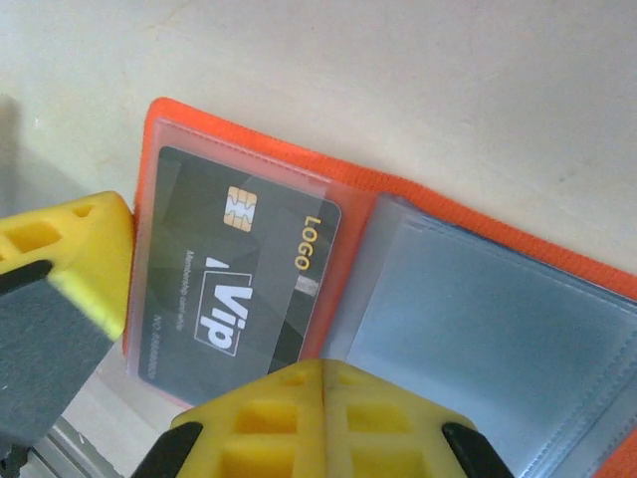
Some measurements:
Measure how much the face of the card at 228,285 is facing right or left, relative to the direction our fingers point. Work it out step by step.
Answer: Normal (right, down, forward): [-0.32, 0.27, -0.91]
Fingers: [0.01, -0.45, 0.89]
Result: 19° left
